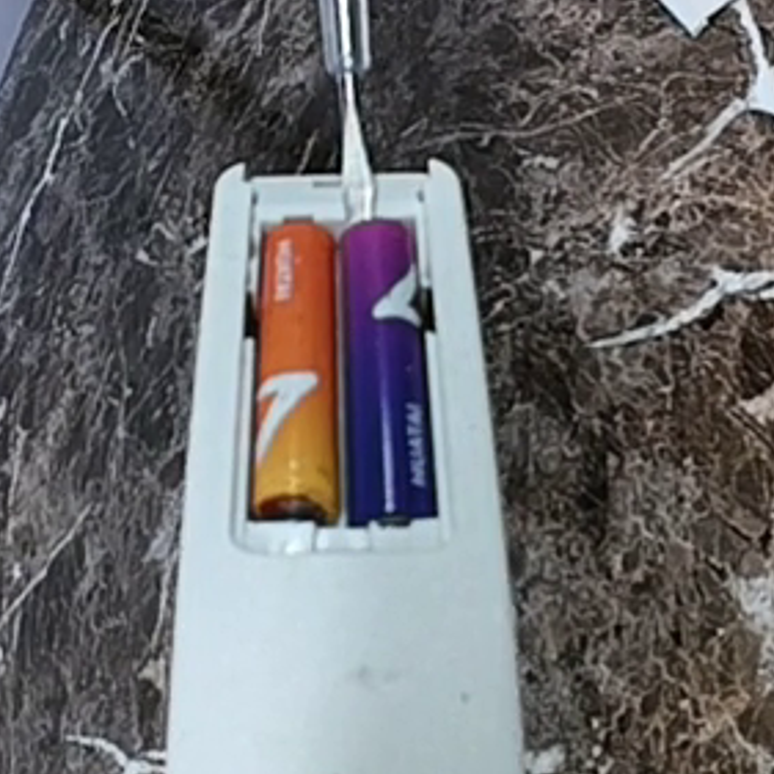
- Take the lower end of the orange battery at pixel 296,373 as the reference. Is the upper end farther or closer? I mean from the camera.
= farther
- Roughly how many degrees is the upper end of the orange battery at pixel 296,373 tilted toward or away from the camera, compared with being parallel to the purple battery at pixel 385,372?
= 2° away
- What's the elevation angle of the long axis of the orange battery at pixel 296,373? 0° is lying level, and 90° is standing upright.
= 6°
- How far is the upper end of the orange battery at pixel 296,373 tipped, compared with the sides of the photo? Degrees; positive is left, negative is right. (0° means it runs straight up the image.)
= 0
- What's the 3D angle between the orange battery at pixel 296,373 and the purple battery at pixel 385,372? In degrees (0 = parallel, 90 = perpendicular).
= 2°
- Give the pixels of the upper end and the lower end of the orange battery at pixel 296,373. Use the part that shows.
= 296,224 and 297,521
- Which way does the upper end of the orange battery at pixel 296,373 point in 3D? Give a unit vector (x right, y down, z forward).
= x=-0.06, y=-0.80, z=0.60
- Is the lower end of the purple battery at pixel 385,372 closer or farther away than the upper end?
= closer
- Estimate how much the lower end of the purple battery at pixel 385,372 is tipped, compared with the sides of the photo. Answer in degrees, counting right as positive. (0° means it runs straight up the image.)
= 4
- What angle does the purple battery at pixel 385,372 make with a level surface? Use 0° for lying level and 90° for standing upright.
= 5°
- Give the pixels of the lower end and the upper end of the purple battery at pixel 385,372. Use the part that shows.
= 394,522 and 375,222
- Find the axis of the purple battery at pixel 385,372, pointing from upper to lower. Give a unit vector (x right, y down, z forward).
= x=0.05, y=0.81, z=-0.58
